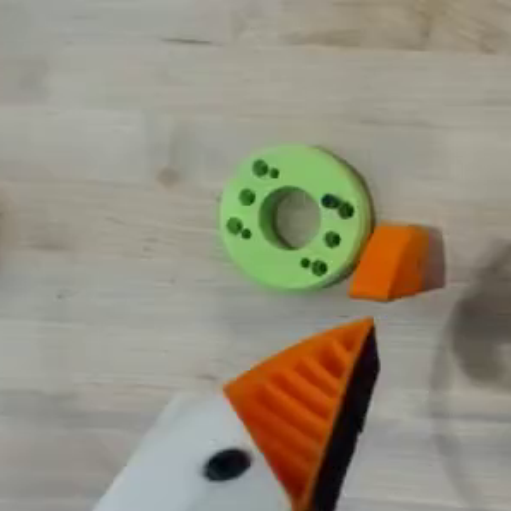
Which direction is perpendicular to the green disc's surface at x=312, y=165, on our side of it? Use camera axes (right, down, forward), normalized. (-0.43, -0.01, -0.90)
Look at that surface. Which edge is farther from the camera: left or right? left
